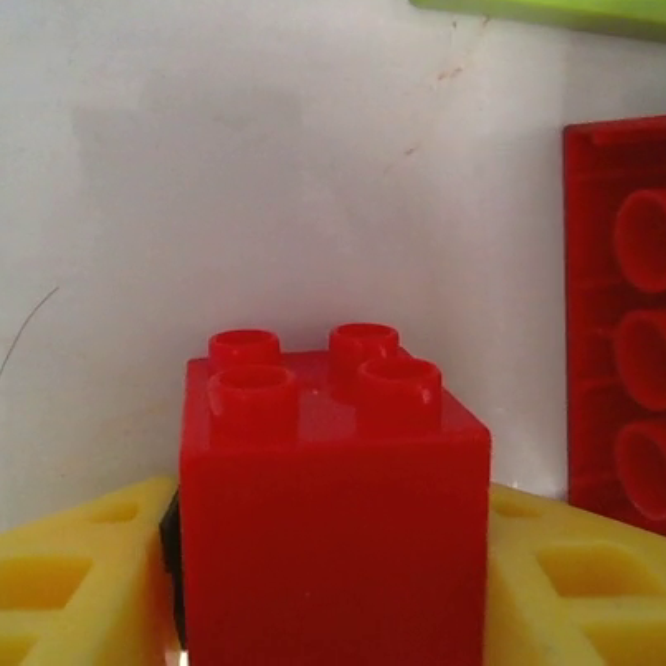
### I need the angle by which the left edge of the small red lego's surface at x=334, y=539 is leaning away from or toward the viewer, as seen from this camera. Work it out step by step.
Normal (right, down, forward): x=0.08, y=0.28, z=-0.95
Result: 6° toward the viewer

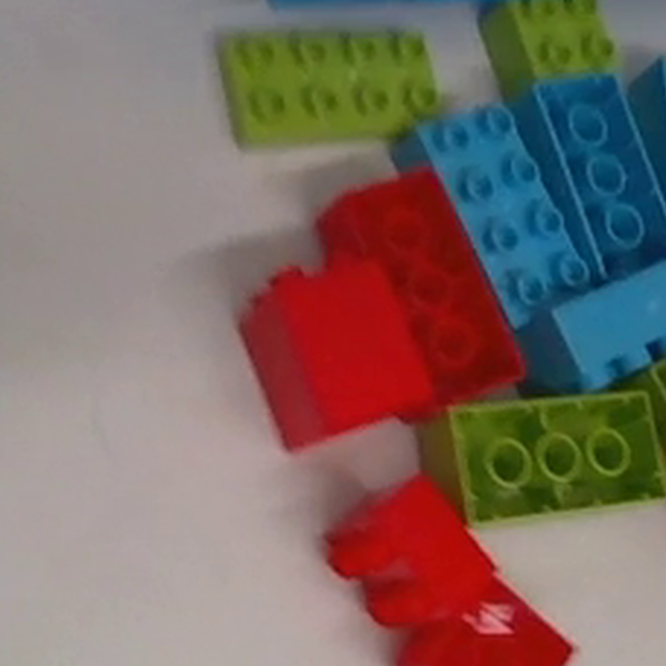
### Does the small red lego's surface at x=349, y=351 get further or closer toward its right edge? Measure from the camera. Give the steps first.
Normal (right, down, forward): x=0.32, y=-0.27, z=-0.91
Result: further

